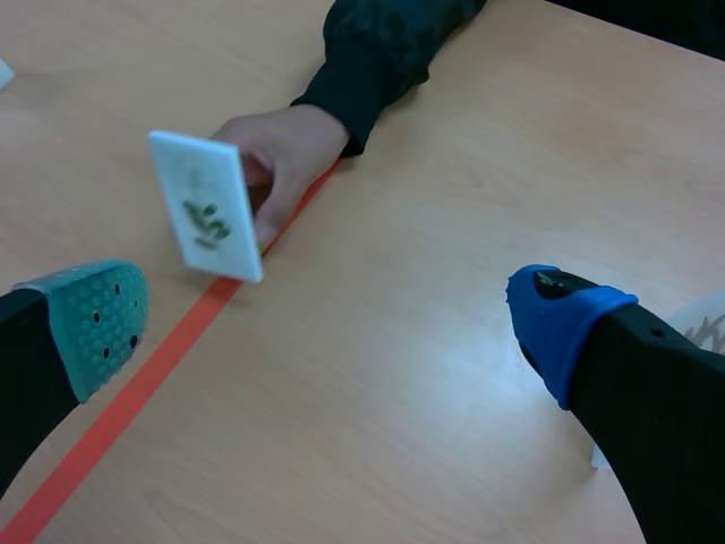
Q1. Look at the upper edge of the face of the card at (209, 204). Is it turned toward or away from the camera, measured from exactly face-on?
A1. toward

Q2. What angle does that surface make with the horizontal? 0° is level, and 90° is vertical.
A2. 64 degrees

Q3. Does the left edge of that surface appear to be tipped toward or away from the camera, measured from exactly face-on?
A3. away

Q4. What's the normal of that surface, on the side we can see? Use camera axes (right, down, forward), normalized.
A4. (-0.30, 0.57, -0.77)

